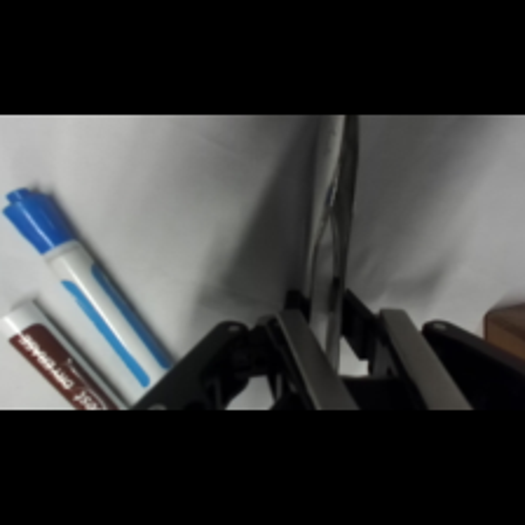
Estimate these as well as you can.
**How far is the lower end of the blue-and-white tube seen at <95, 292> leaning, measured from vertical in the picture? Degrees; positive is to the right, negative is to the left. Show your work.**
Ends: lower <160, 379>; upper <19, 190>
Result: 37

